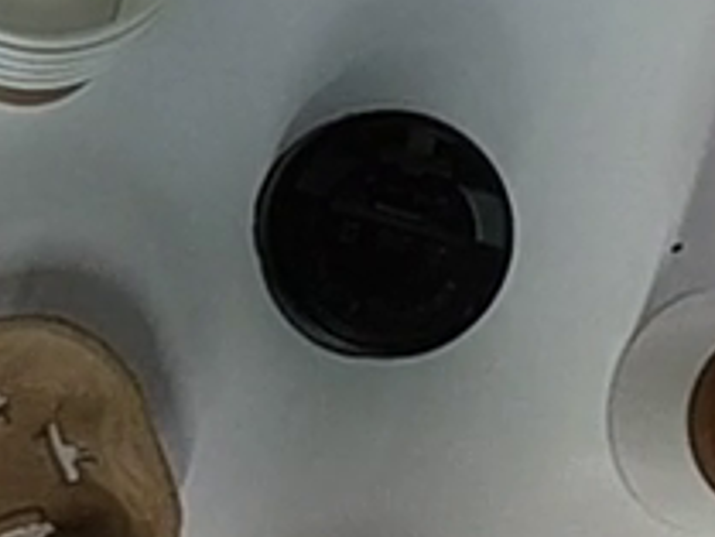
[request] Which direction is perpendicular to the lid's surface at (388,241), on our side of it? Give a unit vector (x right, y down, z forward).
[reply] (0.14, -0.03, -0.99)
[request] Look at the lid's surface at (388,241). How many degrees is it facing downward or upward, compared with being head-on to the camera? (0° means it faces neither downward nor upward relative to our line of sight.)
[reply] Up by 3 degrees
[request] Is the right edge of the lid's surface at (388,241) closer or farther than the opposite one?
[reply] Farther
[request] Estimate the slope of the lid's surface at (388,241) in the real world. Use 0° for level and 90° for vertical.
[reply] 10 degrees
